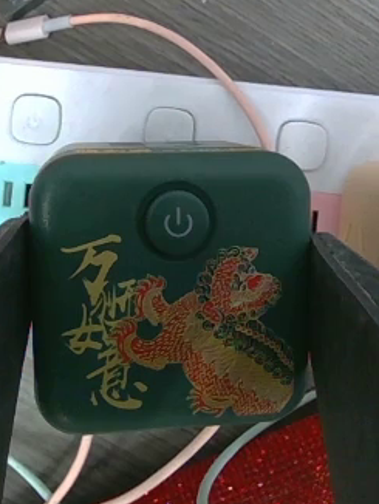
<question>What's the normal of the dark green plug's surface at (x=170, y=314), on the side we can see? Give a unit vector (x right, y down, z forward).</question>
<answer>(0.16, 0.16, -0.97)</answer>
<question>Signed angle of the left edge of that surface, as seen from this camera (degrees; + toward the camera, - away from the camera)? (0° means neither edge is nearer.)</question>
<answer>8</answer>
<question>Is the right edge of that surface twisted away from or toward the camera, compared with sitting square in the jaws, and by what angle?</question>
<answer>8 deg away</answer>
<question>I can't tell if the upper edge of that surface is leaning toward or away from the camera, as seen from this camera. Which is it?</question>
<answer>toward</answer>
